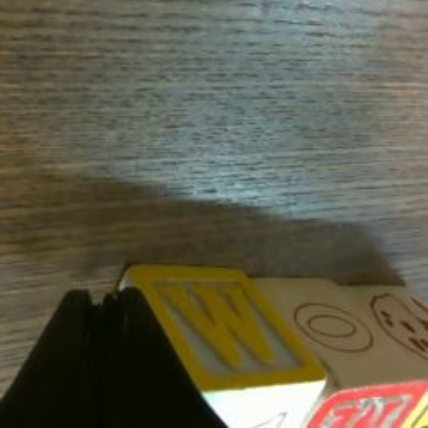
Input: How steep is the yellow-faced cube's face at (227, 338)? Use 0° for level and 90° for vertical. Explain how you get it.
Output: Normal (right, down, forward): x=0.46, y=-0.72, z=-0.52
Up: x=0.47, y=0.58, z=-0.67
Result: 82 deg.
